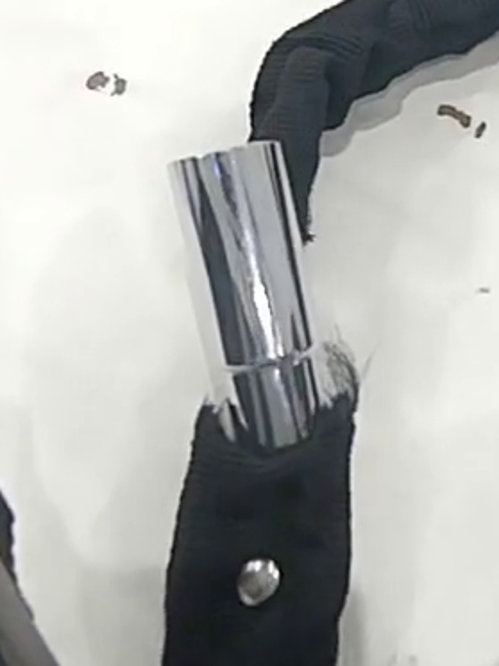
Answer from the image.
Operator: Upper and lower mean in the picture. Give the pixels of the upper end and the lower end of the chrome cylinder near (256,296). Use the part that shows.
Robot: (229,145) and (284,447)
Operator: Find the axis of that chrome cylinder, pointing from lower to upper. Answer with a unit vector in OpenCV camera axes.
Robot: [-0.18, -0.98, -0.06]
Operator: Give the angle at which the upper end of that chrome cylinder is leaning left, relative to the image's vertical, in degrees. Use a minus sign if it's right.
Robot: 10
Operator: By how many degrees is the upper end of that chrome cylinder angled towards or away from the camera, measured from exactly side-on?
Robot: 1° towards
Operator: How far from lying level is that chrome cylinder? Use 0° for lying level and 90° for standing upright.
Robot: 25°
